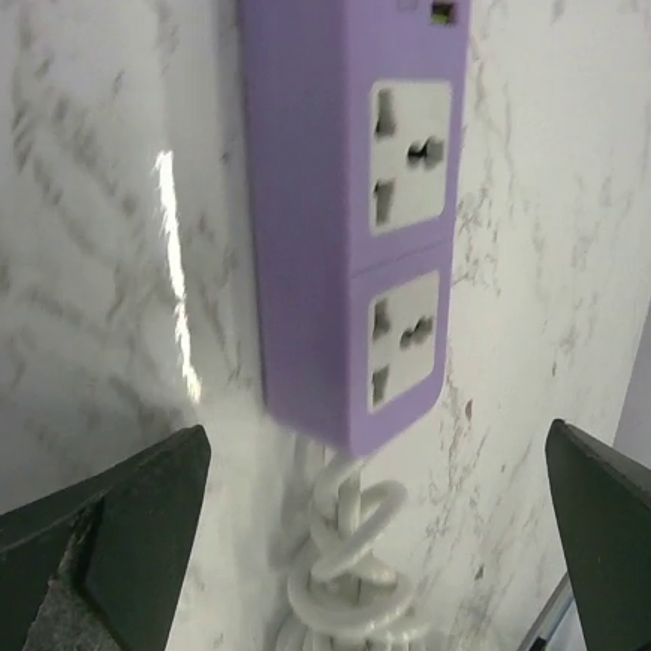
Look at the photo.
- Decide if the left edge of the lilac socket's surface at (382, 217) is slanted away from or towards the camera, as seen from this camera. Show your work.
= Normal (right, down, forward): (0.71, 0.25, -0.66)
Result: towards the camera
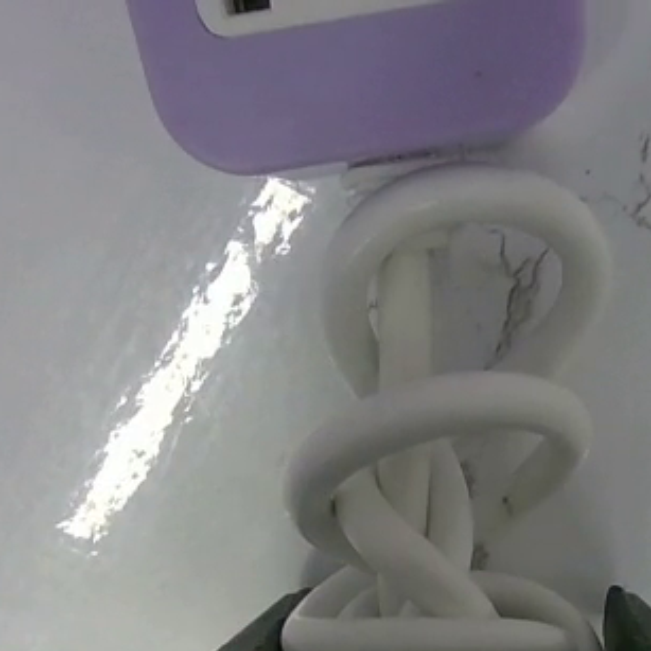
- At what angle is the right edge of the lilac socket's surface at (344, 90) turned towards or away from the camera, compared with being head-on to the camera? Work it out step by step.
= Normal (right, down, forward): (-0.12, 0.26, -0.96)
Result: towards the camera by 5 degrees
